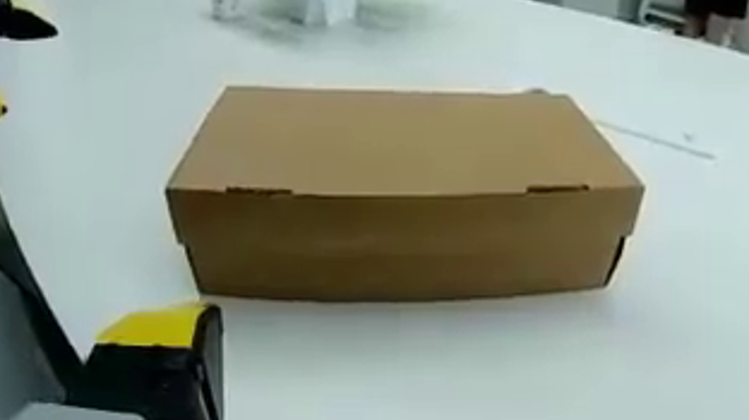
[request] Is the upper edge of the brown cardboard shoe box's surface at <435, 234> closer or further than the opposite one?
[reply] Closer.
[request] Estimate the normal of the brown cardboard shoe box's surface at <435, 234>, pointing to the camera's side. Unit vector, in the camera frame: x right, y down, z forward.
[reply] x=0.01, y=0.61, z=-0.79
